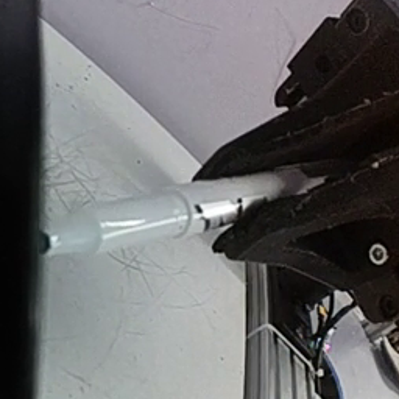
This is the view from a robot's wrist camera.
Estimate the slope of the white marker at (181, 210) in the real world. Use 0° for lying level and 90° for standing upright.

26 deg

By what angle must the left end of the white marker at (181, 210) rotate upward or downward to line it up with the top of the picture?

turn it 15 deg up

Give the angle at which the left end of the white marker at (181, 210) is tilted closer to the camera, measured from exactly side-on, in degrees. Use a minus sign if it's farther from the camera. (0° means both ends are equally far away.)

42

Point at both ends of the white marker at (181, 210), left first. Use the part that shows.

(44, 246) and (318, 173)

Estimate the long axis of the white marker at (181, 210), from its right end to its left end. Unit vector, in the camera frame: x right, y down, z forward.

x=-0.74, y=0.19, z=-0.65

